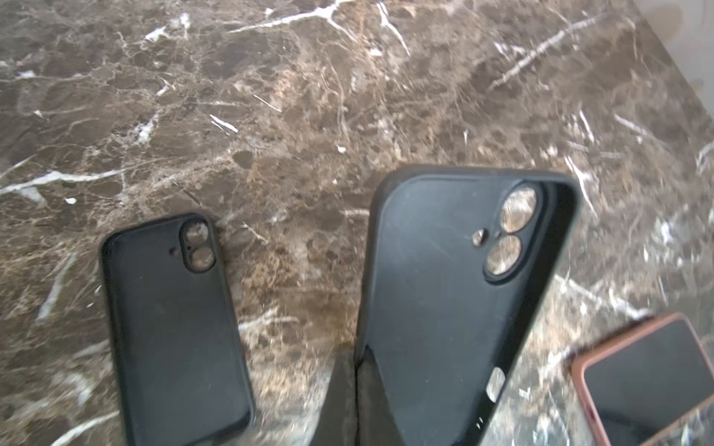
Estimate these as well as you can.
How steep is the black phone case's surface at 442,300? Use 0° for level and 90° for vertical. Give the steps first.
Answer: Normal (right, down, forward): [0.26, 0.37, -0.89]
Up: [0.20, -0.24, -0.95]
Result: 36 deg
